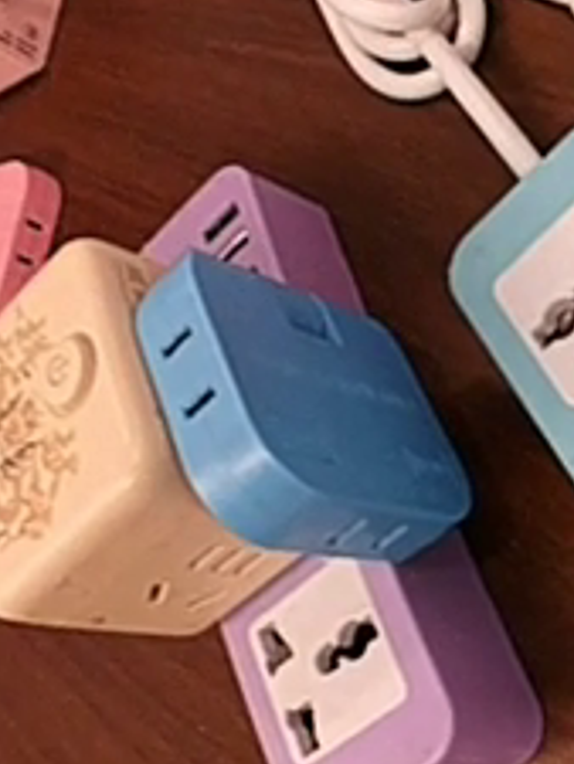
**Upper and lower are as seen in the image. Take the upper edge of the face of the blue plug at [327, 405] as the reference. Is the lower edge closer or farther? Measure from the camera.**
Closer

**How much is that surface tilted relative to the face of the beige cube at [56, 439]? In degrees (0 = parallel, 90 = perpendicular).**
88°

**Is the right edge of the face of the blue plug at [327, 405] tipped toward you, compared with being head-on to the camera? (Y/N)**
N

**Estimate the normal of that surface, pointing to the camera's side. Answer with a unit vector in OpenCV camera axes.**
[0.68, -0.58, -0.45]

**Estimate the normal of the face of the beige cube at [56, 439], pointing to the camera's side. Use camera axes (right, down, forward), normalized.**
[-0.64, -0.21, -0.74]

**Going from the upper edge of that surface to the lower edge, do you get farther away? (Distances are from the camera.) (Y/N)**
N

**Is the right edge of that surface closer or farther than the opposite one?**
Closer

